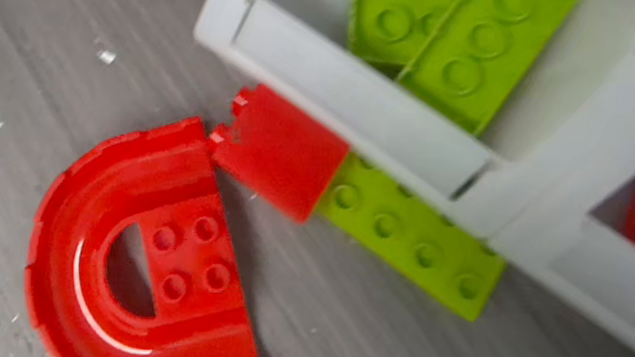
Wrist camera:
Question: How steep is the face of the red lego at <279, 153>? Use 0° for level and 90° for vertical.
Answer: 0°.

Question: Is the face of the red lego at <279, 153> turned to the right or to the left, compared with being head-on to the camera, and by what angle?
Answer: 5° to the right.

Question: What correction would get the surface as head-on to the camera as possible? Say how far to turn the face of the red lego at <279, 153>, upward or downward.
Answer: Turn it 6° downward.

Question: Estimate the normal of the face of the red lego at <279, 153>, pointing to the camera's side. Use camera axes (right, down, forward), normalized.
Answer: (0.15, -0.06, -0.99)

